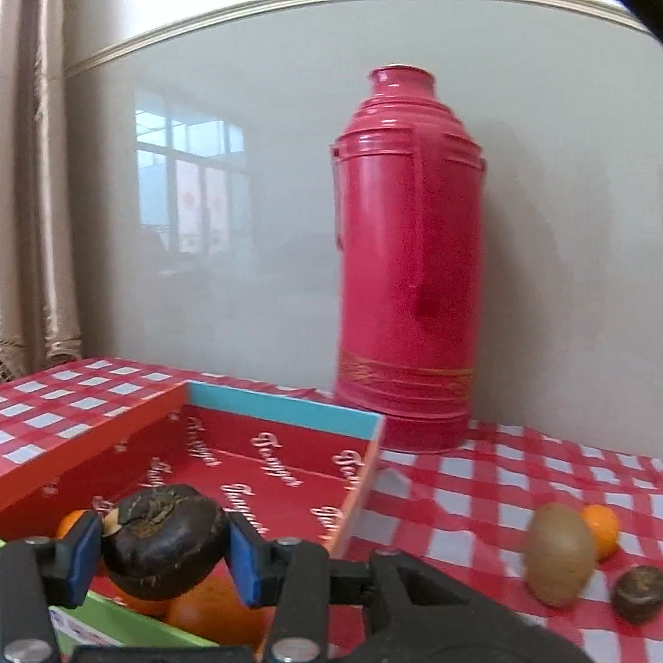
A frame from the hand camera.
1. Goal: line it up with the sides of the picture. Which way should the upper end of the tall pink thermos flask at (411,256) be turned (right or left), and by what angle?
turn it right by 1 deg
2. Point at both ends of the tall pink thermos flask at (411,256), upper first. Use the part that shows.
(392,65) and (399,450)
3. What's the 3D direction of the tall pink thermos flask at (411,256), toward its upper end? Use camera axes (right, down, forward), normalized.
[0.02, -0.98, -0.21]
